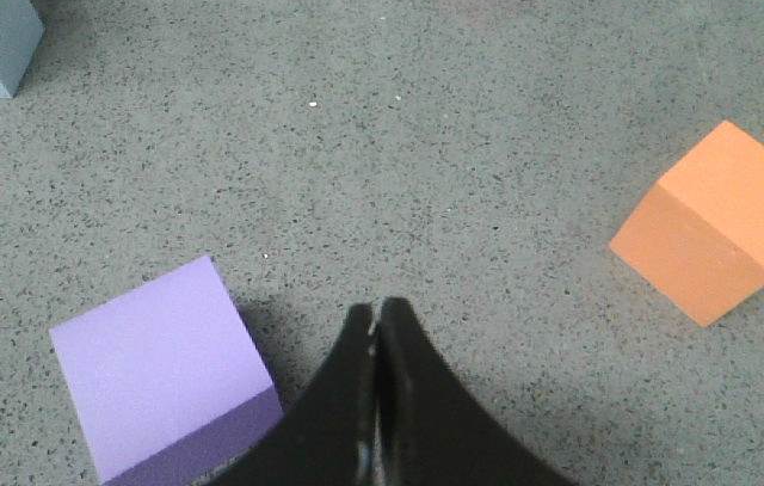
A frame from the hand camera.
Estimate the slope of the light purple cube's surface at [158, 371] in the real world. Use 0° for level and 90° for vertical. 1°
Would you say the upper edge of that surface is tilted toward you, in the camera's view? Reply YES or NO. NO
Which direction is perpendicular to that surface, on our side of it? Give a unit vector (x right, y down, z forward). (0.07, -0.46, -0.88)
